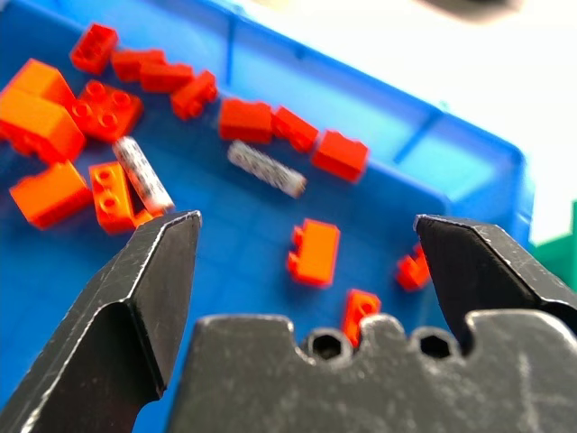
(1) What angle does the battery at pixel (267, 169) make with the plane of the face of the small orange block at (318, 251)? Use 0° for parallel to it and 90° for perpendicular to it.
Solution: 3 degrees
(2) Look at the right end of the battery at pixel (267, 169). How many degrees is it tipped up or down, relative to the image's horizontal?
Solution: down by 29 degrees
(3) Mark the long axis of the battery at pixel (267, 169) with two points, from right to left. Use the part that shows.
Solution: (304, 190) and (229, 147)
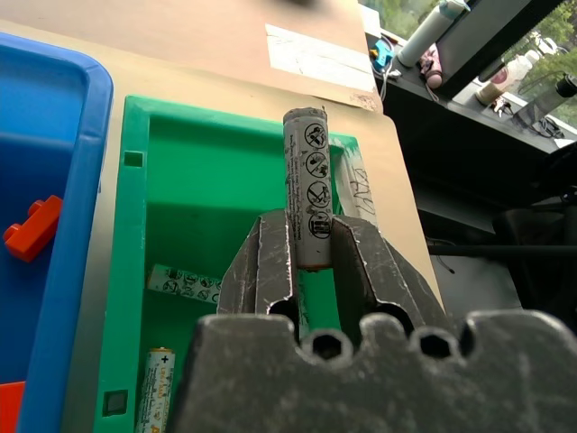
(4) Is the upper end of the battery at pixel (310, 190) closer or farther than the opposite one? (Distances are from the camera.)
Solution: farther
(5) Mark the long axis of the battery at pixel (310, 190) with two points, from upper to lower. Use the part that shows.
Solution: (307, 107) and (312, 271)
